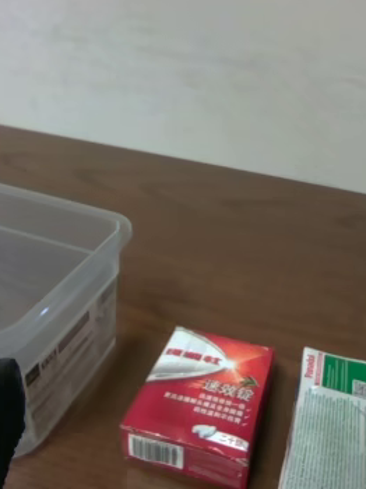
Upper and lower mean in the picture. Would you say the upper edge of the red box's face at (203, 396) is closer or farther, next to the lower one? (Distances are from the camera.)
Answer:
farther
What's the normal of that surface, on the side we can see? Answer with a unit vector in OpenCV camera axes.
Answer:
x=0.00, y=-0.86, z=-0.52
